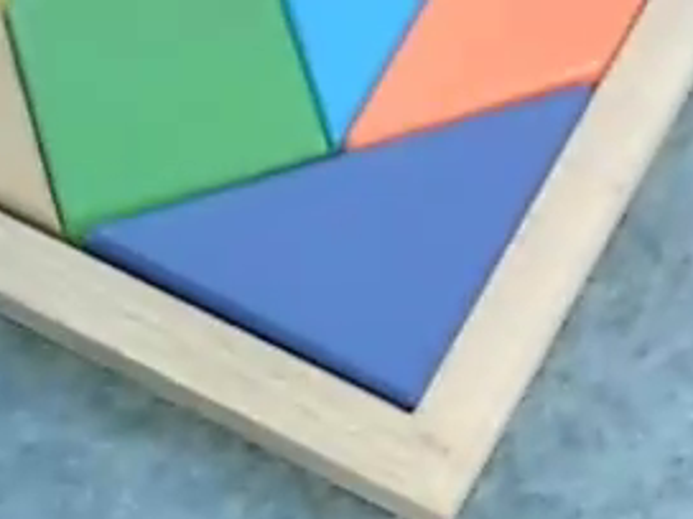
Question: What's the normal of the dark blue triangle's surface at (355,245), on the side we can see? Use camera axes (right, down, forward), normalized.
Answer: (-0.04, -0.45, -0.89)

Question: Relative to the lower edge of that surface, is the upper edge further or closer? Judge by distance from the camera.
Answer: Further.

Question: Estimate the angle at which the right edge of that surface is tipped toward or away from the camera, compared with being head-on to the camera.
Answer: Toward the camera by 2°.

